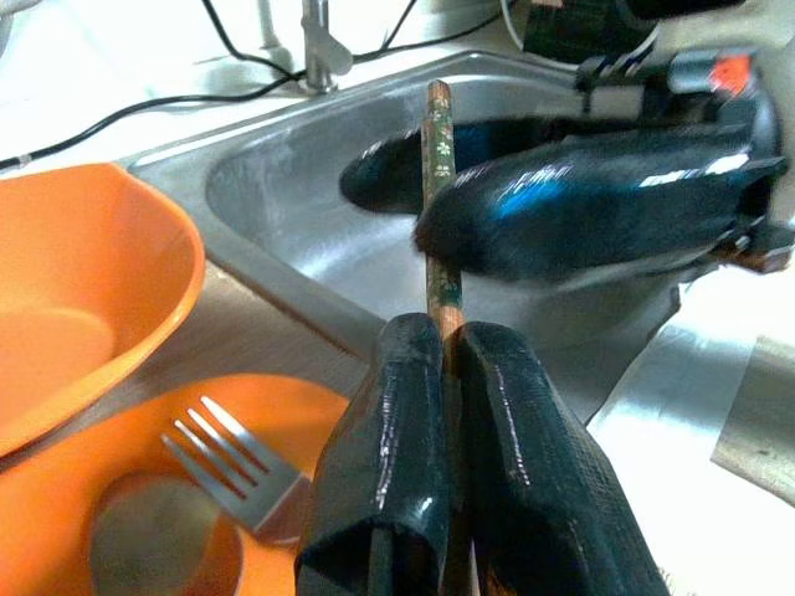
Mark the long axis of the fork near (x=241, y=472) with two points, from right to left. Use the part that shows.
(x=304, y=529) and (x=179, y=416)
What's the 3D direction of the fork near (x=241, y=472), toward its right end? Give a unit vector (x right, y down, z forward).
[0.79, 0.50, -0.36]
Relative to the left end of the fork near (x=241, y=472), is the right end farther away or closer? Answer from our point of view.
closer
